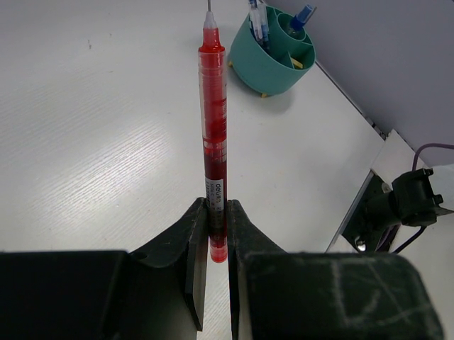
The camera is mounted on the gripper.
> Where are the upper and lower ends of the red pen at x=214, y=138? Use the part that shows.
x=210, y=0 and x=218, y=262
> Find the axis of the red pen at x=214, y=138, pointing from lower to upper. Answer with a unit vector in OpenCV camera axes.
(0.00, -0.82, -0.57)
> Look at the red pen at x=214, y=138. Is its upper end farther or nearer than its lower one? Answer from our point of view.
Nearer
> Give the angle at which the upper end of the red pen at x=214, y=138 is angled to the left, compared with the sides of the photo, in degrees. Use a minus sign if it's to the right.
2
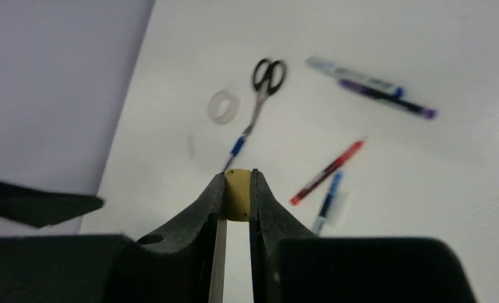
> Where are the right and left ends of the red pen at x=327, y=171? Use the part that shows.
x=365, y=138 and x=291, y=203
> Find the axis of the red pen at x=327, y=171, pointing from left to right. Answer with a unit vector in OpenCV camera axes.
(0.64, -0.66, -0.39)
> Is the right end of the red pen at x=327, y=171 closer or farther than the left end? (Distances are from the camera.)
Closer
